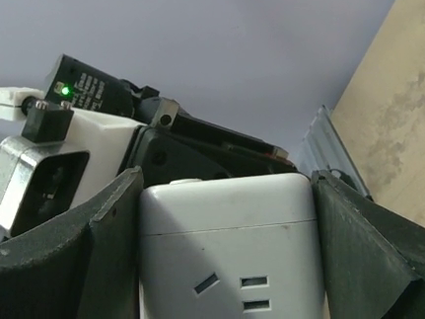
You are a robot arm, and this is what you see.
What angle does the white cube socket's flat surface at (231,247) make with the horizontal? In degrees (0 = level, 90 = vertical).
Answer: 75°
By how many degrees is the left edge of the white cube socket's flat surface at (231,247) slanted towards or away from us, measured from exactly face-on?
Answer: 1° away from us
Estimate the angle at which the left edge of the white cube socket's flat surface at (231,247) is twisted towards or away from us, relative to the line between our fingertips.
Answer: 1° away from us
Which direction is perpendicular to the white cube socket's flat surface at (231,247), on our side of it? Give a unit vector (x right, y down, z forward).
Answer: (-0.06, 0.03, -1.00)
